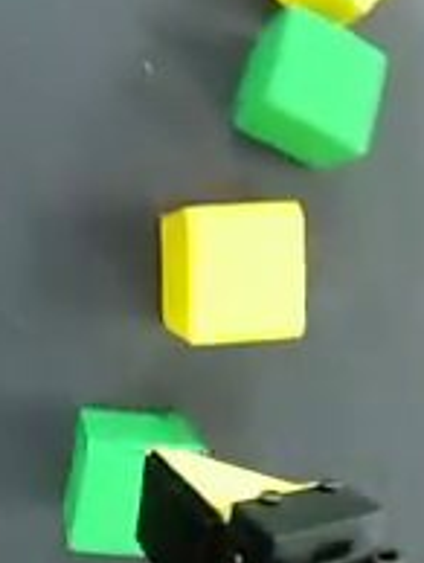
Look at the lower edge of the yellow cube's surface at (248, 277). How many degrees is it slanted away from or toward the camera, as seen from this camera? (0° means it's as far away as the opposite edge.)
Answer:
1 degree away from the camera
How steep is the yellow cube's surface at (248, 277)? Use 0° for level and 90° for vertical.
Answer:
2 degrees
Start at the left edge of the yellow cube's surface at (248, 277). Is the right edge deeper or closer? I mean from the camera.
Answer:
Deeper
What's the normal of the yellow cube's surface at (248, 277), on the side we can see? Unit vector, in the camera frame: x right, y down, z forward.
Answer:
x=0.29, y=0.02, z=-0.96
